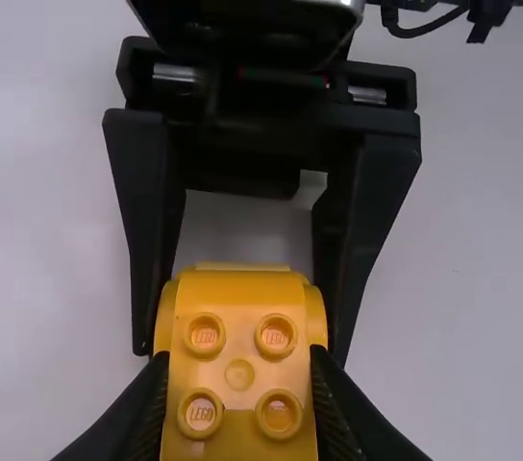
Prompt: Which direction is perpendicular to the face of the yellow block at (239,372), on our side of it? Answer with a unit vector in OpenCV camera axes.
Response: (0.07, -0.50, -0.86)

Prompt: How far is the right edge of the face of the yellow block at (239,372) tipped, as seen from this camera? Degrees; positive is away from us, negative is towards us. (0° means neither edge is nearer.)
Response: 1

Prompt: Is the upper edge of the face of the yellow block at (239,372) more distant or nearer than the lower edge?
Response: more distant

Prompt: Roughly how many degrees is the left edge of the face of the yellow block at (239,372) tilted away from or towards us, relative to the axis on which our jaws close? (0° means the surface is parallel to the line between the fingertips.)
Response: towards us by 1 deg

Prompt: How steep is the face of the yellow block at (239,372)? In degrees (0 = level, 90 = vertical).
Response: 3 deg

